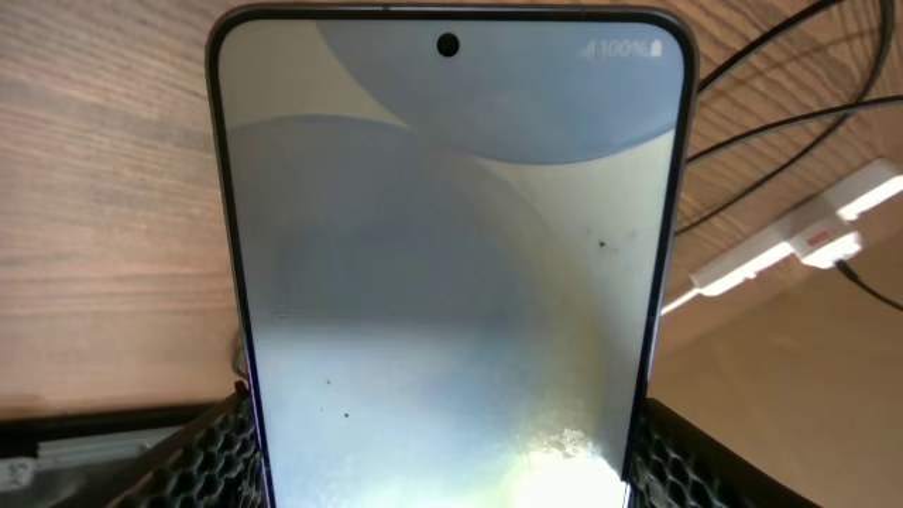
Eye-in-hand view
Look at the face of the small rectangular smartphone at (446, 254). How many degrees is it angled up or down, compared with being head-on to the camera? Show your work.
Normal (right, down, forward): (-0.02, 0.32, -0.95)
Result: 19° down.
